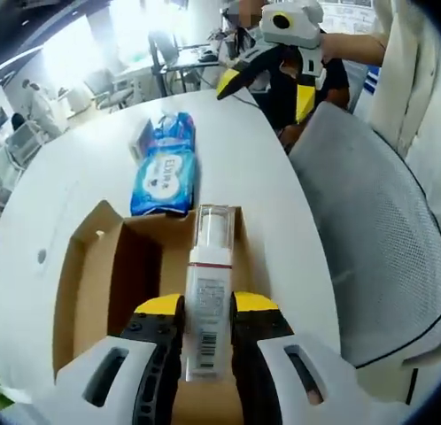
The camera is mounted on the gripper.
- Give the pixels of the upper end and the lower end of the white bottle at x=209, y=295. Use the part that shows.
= x=215, y=206 and x=202, y=381
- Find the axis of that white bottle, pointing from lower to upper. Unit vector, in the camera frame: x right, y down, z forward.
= x=0.04, y=-0.88, z=0.48
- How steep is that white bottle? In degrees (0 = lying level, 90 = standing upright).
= 5°.
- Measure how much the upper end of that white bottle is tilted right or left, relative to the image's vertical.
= 4° right.
